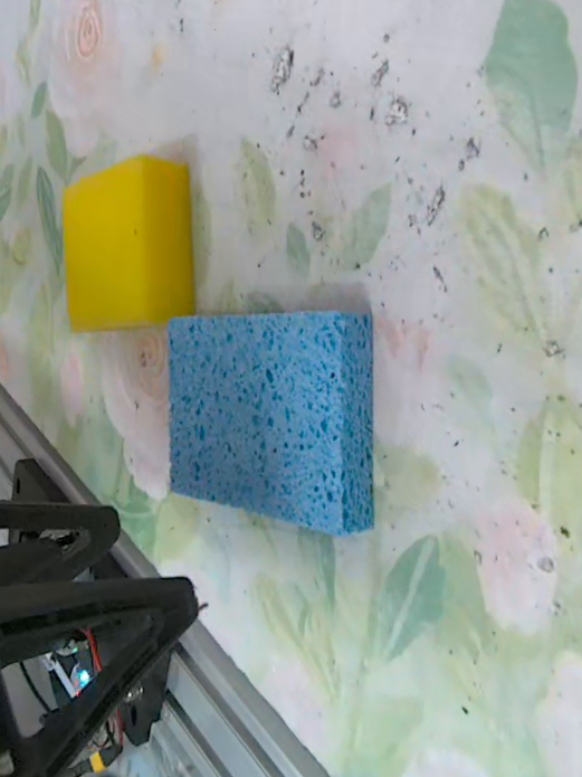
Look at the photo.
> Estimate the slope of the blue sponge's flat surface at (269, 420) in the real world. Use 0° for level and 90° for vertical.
1°
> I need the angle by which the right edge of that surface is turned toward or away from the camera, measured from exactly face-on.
55° toward
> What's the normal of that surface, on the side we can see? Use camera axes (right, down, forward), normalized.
x=-0.80, y=0.05, z=-0.60
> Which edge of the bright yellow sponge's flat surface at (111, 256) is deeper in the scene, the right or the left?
Left
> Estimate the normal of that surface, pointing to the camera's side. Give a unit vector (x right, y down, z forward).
x=-0.77, y=0.08, z=-0.63
